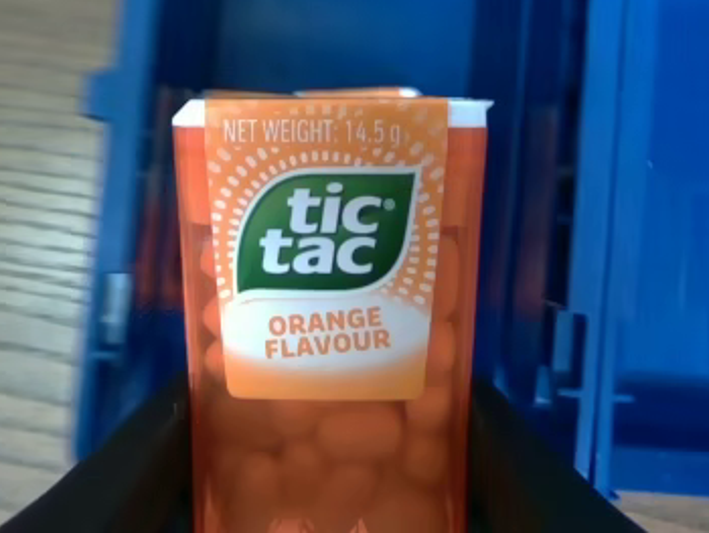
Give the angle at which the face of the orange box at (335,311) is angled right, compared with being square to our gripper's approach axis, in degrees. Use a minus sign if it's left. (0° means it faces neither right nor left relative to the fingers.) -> 4
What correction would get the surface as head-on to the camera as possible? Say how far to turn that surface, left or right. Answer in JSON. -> {"turn": "left", "degrees": 1}
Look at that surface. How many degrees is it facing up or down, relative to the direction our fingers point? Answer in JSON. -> {"direction": "up", "degrees": 24}
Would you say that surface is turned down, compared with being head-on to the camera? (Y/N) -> Y
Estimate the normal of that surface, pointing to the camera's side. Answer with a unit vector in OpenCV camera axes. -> x=0.05, y=0.19, z=-0.98
